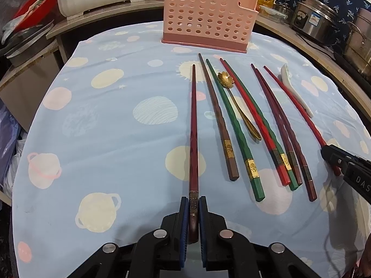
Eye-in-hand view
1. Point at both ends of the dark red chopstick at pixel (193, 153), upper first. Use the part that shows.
(193, 64) and (193, 243)
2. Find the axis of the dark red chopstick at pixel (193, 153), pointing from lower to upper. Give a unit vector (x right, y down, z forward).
(0.03, -0.79, 0.62)
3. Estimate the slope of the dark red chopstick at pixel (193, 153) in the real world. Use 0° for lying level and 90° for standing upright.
1 degree
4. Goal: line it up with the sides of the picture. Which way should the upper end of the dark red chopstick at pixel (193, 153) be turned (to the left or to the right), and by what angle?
0 degrees
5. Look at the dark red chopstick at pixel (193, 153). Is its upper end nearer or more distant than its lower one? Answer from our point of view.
more distant
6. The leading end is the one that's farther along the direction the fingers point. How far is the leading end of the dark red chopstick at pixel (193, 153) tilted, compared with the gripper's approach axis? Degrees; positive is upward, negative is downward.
43
